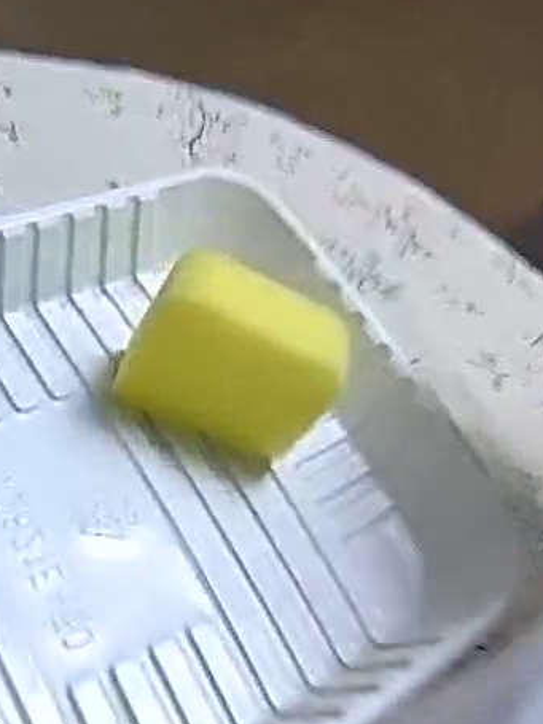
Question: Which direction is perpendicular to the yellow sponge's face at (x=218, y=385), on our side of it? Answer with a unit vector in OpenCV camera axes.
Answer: (-0.05, 0.62, -0.78)

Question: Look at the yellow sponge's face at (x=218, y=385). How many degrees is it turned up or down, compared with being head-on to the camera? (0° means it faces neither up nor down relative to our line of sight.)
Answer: 40° down

